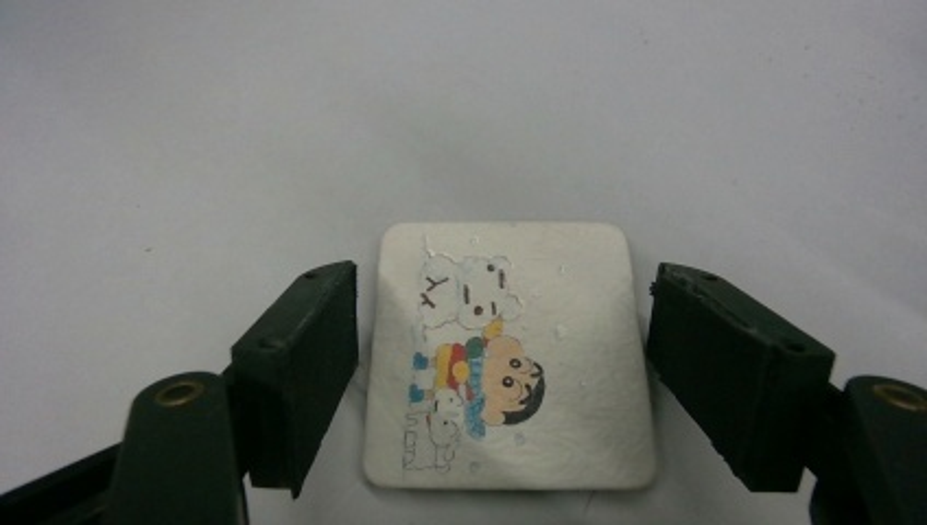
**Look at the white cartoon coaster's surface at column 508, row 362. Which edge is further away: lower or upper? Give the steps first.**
Normal (right, down, forward): (-0.01, -0.37, -0.93)
Result: Upper.

